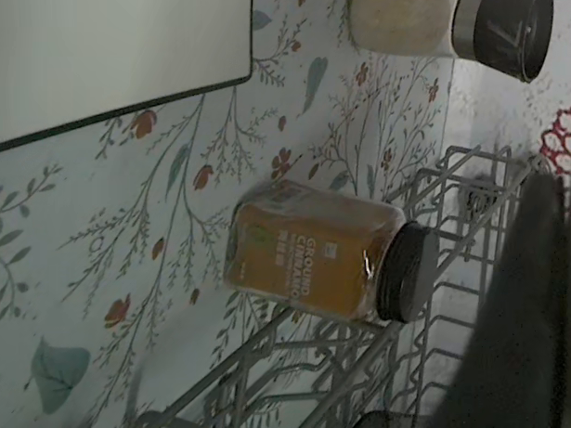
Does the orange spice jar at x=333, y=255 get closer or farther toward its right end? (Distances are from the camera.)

Closer.

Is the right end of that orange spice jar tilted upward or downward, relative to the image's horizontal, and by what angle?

17 deg down.

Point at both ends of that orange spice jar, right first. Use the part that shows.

x=433, y=285 and x=228, y=224

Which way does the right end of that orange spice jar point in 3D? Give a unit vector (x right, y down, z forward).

[0.83, 0.30, -0.48]

